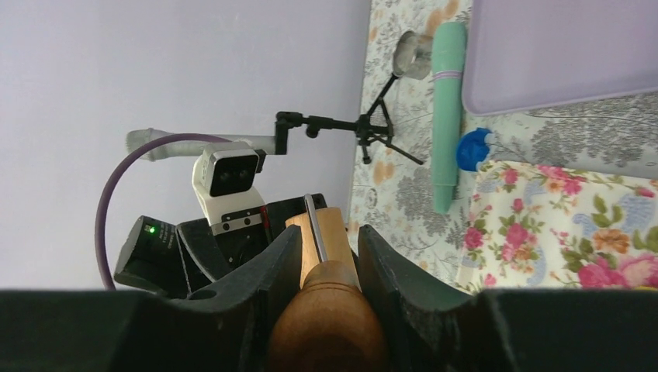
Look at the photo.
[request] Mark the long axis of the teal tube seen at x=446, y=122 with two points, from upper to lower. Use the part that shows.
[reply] x=449, y=22 and x=442, y=213
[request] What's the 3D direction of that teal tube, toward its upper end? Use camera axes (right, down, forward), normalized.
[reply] (0.02, -1.00, -0.05)
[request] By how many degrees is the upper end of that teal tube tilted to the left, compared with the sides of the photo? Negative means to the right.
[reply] -2
